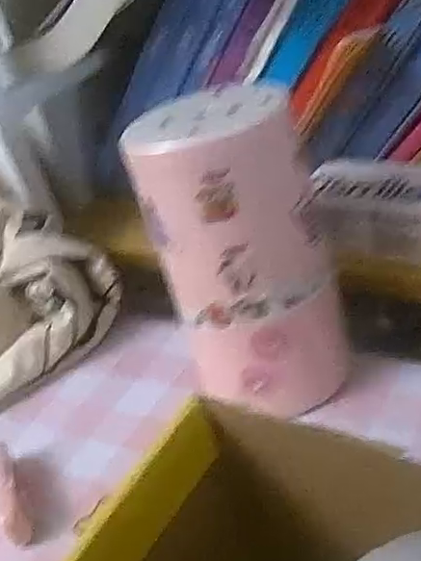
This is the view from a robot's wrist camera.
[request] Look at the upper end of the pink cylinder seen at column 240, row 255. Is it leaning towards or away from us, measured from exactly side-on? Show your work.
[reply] Ends: upper column 186, row 95; lower column 293, row 416
Axis, lower to upper (right, down, forward): x=-0.31, y=-0.83, z=-0.46
Result: towards
